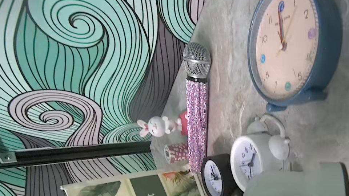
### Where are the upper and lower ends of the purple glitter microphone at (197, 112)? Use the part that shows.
(197, 43) and (197, 172)

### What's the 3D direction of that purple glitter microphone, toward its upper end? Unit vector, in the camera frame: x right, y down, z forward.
(0.01, -0.96, -0.26)

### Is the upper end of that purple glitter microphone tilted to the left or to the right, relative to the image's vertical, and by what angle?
0 deg

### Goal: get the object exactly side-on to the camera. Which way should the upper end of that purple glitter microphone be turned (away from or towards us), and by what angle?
turn it away from us by 18 deg

